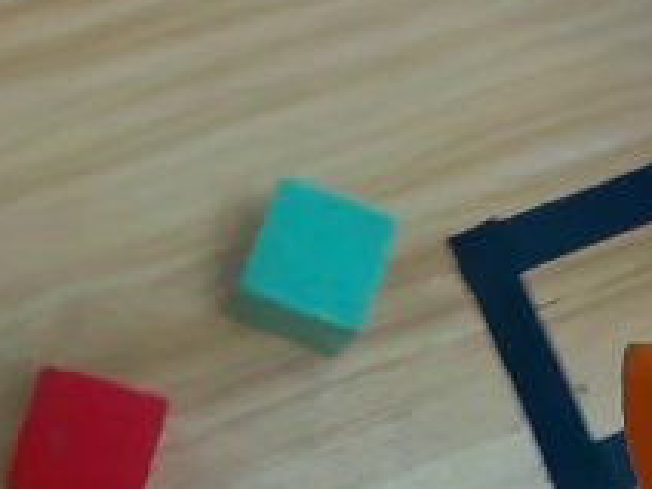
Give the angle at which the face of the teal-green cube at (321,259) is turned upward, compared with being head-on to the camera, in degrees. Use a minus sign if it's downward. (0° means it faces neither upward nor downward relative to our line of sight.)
16
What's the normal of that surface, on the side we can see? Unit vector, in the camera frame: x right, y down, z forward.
[0.16, -0.28, -0.95]
